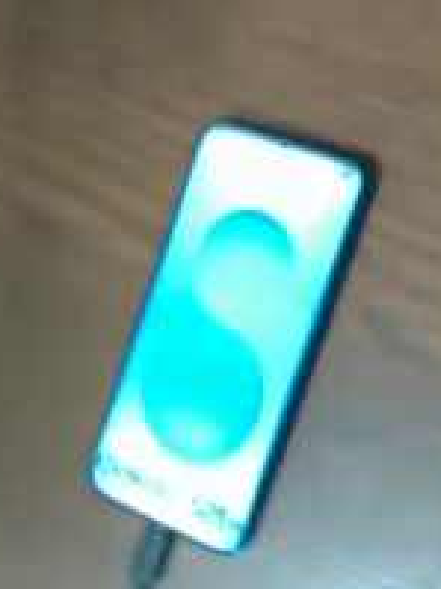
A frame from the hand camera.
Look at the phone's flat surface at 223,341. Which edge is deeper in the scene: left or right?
Left

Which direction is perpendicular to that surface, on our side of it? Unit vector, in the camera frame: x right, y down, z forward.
(-0.49, -0.10, -0.87)

